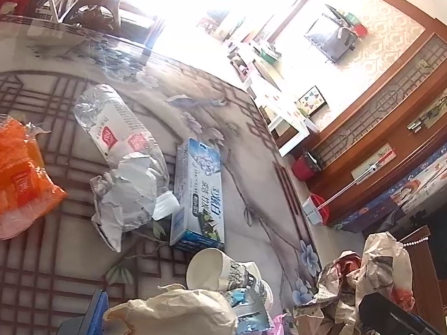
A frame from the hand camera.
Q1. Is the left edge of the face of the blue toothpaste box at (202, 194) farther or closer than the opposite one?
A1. closer

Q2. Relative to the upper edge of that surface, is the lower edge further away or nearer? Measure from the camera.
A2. nearer

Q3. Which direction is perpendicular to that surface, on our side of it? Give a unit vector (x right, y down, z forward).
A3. [0.57, -0.62, -0.54]

